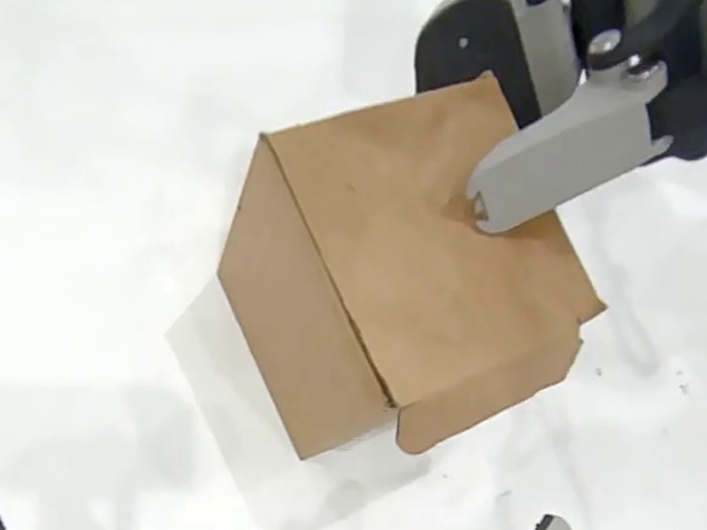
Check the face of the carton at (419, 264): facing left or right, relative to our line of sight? Right
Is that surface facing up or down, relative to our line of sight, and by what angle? 31 degrees up
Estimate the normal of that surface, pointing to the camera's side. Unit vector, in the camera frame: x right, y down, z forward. (0.32, -0.48, -0.82)
